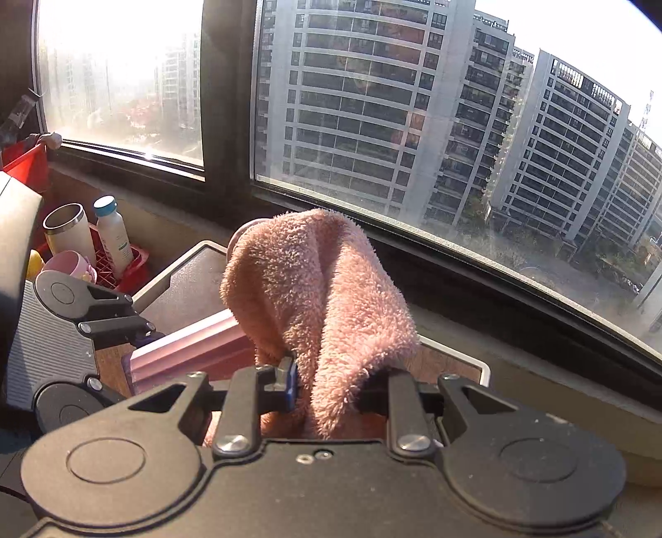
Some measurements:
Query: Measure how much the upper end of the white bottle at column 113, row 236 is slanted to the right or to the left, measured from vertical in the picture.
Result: 18 degrees left
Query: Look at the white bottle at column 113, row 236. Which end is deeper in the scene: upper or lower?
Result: lower
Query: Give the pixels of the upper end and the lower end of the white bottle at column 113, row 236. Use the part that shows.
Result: column 102, row 197 and column 127, row 274
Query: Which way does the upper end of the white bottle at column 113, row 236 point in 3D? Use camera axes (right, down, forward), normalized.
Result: (0.03, -0.82, -0.57)
